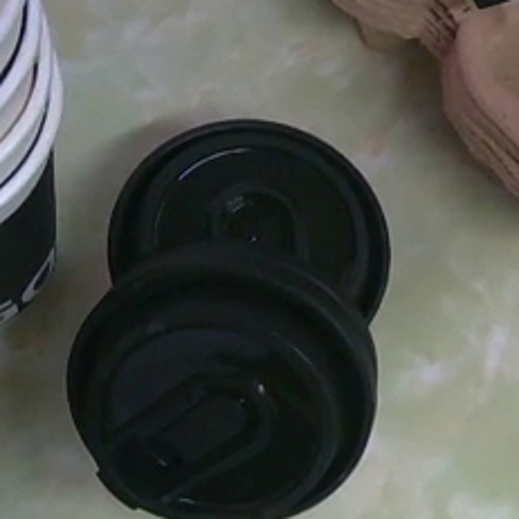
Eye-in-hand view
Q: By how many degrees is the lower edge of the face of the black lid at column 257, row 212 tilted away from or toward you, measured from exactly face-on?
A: 20° toward me
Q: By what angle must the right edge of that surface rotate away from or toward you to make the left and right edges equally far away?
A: 0°
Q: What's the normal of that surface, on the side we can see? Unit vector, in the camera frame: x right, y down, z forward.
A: [0.00, -0.29, -0.96]
